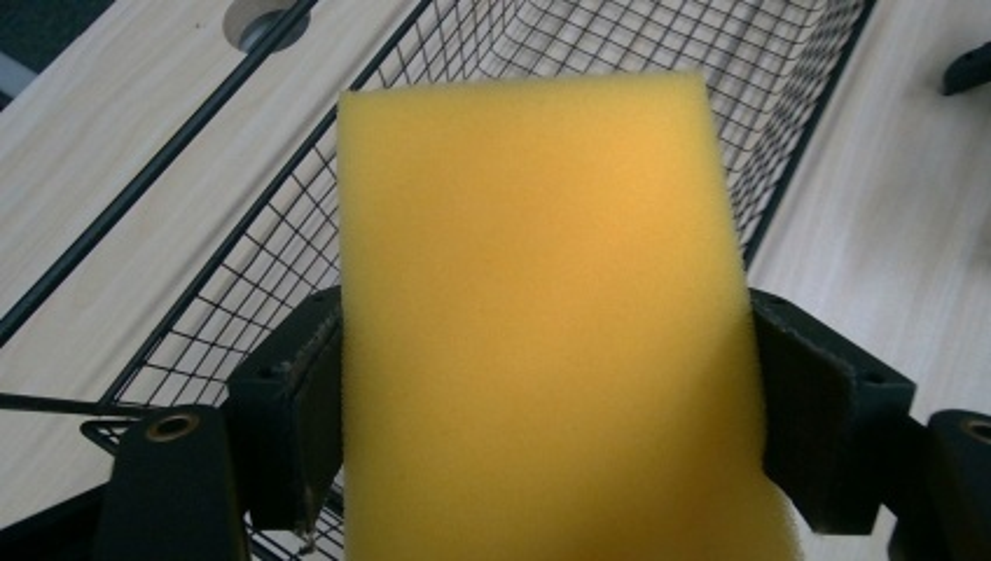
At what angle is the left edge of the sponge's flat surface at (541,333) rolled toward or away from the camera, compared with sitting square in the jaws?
1° toward
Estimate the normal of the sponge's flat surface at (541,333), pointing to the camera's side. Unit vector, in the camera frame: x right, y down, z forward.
(0.02, -0.18, -0.98)
